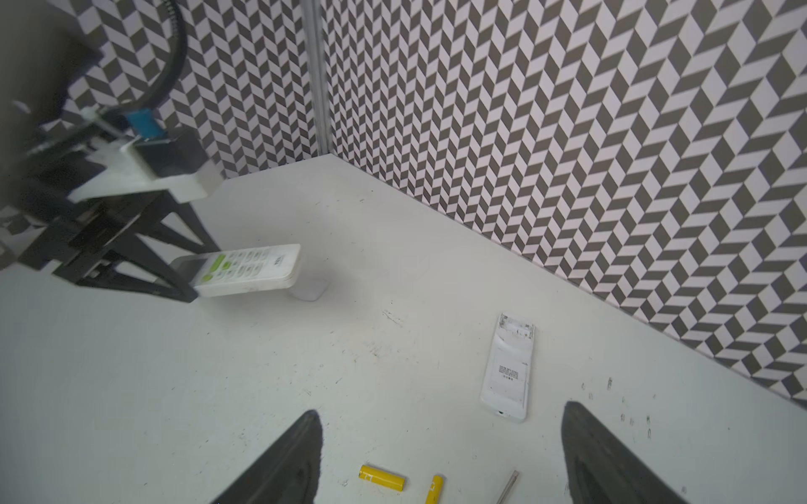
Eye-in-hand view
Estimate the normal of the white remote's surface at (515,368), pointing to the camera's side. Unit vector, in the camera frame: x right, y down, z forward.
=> [0.15, -0.77, -0.62]
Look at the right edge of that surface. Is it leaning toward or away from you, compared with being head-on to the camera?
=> away
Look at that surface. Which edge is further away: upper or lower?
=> upper
